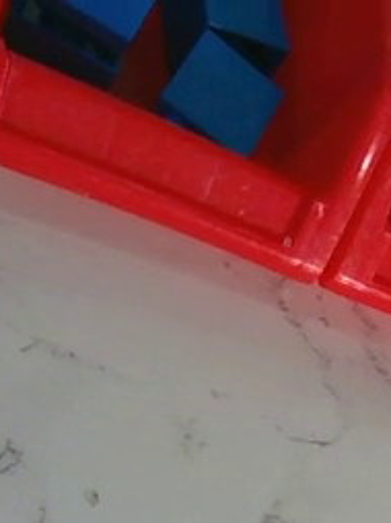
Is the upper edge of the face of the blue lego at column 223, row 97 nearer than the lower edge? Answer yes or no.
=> No
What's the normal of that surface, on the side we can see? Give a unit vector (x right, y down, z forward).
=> [0.40, -0.44, -0.81]
